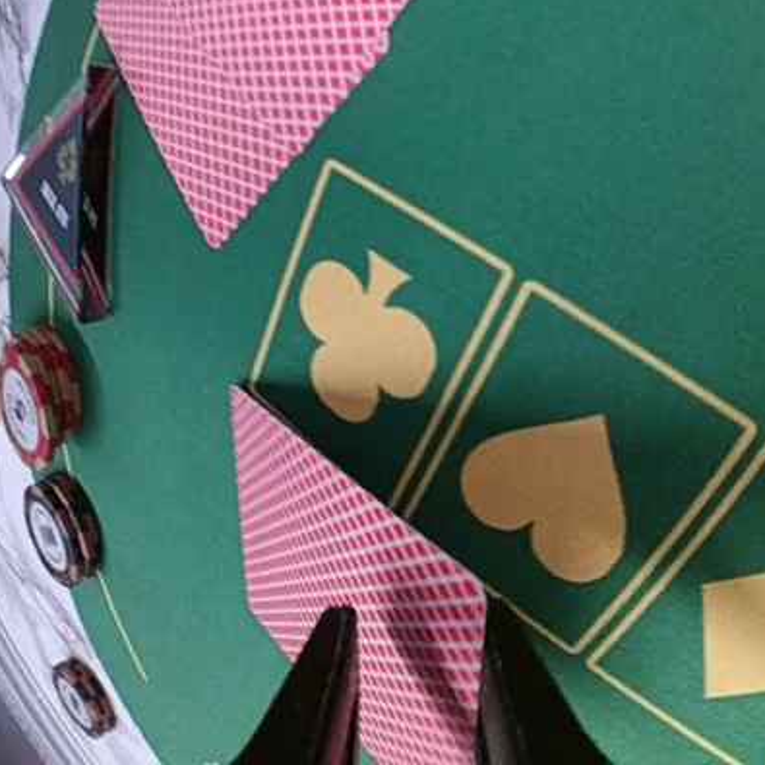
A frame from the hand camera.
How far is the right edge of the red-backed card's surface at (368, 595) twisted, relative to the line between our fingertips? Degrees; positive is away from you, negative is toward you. -53
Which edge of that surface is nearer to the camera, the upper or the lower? Upper
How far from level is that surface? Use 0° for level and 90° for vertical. 20°
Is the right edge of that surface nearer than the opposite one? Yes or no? Yes
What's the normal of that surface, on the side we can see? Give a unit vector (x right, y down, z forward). x=-0.82, y=0.12, z=-0.56
